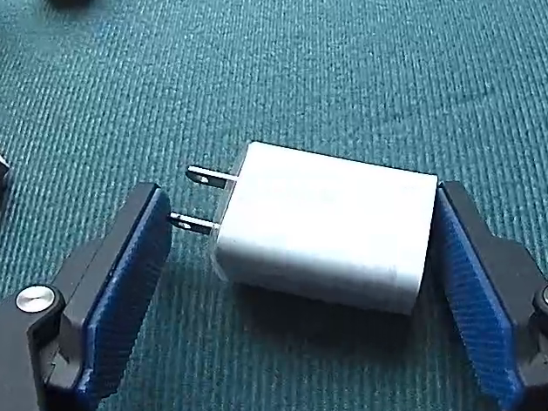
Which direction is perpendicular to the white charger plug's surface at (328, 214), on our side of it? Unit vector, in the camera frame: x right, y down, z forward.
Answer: [-0.13, -0.38, -0.91]
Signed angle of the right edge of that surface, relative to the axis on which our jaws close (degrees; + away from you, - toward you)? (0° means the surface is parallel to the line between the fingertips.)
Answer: -5
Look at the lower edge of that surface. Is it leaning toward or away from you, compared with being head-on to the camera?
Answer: toward me
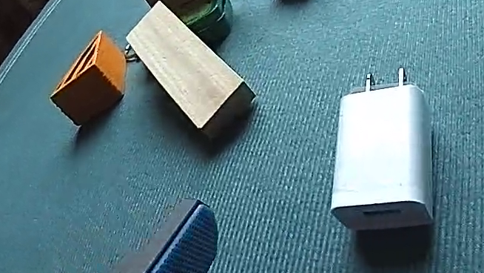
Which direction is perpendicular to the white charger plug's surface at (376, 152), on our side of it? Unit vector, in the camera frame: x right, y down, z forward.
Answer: [-0.48, -0.54, -0.69]
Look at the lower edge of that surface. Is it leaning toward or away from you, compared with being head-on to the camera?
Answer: toward me
